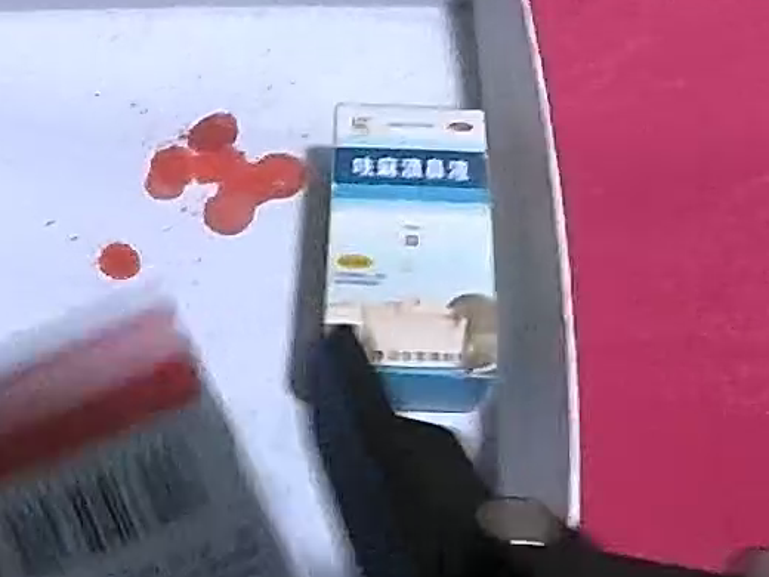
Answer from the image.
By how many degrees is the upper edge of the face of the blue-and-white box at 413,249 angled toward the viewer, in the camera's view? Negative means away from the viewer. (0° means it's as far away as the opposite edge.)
-29

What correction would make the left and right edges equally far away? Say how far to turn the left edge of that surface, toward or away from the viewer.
Turn it 6 degrees away from the viewer

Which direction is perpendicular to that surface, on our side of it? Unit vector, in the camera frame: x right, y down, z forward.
(0.08, -0.45, -0.89)

